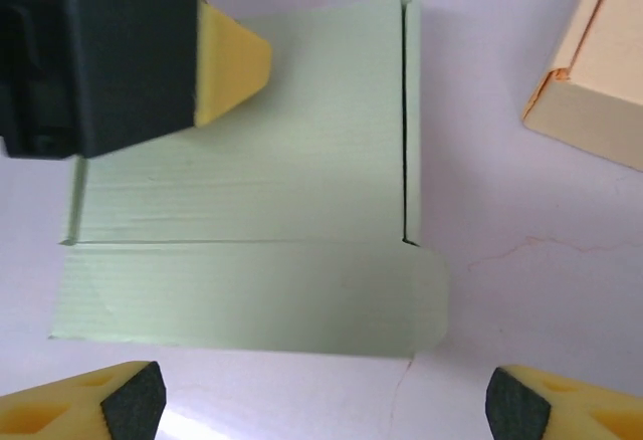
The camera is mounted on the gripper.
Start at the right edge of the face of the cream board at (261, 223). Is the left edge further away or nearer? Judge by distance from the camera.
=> Further away
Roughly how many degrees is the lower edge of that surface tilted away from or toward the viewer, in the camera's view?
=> Toward by 16°
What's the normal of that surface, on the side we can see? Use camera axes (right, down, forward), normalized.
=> (-0.21, -0.26, -0.94)
